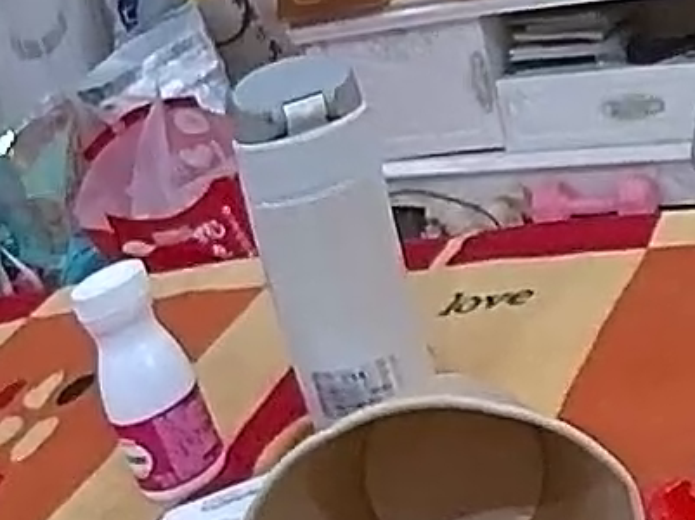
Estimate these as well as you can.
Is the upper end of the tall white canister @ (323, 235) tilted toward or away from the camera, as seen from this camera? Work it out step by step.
Ends: upper (281, 61); lower (374, 406)
Axis, lower to upper (right, down, forward): [-0.27, -0.90, -0.35]
Result: toward the camera
